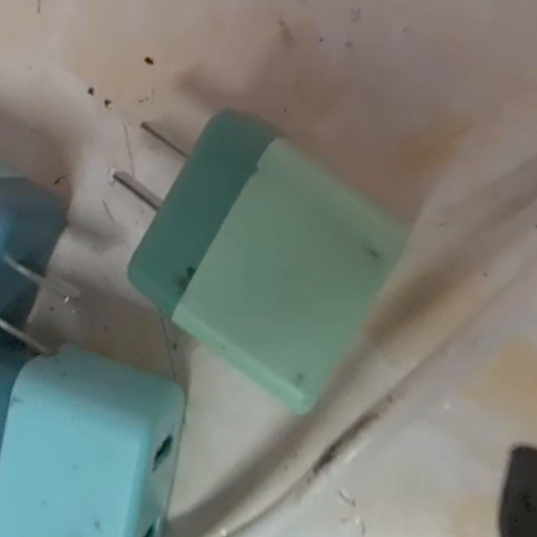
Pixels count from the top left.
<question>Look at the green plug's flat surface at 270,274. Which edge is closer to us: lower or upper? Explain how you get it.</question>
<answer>Normal (right, down, forward): (-0.20, 0.15, -0.97)
Result: Upper</answer>
